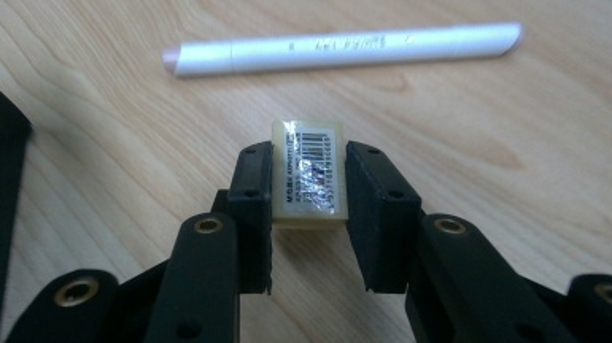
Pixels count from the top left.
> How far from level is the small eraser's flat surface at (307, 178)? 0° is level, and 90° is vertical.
2°
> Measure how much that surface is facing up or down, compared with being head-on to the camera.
21° up
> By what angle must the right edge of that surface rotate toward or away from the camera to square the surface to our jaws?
0°
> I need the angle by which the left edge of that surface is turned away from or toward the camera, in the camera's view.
6° toward
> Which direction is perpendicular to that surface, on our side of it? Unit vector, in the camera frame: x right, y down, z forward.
(0.09, -0.37, -0.92)
